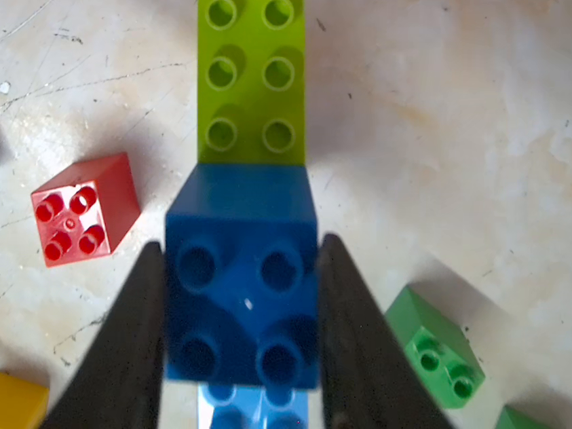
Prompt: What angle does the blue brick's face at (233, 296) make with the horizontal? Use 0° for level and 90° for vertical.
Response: 7 degrees

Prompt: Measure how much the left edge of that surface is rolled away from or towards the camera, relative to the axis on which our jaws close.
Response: away from the camera by 2 degrees

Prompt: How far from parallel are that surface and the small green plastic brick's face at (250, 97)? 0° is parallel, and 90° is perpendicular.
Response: 0 degrees

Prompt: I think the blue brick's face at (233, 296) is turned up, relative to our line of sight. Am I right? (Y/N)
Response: N

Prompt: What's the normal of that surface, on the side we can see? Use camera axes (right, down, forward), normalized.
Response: x=0.08, y=0.32, z=-0.94

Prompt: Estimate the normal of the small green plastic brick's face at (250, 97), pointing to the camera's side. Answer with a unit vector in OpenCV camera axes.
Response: x=0.08, y=0.32, z=-0.94

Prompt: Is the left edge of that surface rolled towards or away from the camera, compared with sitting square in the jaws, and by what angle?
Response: away from the camera by 2 degrees

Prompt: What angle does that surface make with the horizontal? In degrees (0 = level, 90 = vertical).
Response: 7 degrees

